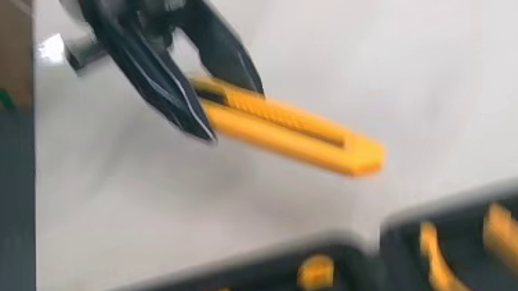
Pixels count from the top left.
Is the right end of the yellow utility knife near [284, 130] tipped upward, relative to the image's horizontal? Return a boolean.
False

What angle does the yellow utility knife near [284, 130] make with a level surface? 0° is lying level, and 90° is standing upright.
16 deg.

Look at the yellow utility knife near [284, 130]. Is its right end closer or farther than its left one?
Closer.

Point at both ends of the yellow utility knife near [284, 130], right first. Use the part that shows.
[381, 166] and [186, 93]

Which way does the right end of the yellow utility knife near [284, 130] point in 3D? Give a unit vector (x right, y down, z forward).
x=0.89, y=0.34, z=-0.30

